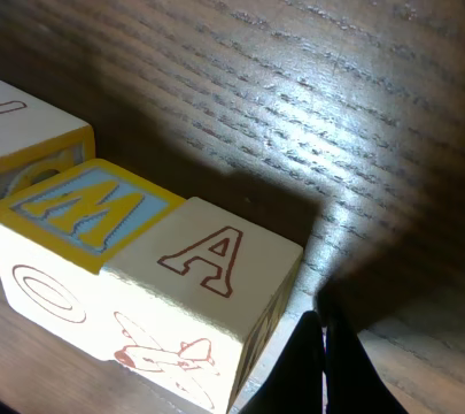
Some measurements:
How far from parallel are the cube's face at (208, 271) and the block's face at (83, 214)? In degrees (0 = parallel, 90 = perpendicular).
2 degrees
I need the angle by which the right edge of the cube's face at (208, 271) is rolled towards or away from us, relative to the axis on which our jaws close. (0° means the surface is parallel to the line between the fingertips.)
away by 15 degrees
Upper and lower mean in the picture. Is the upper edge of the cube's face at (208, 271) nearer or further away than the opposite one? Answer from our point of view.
further away
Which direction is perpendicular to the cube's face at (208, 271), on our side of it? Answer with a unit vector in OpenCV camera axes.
[0.13, -0.77, -0.62]
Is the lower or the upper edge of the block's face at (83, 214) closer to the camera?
lower
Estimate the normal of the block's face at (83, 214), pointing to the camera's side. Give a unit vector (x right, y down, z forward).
[0.11, -0.75, -0.65]
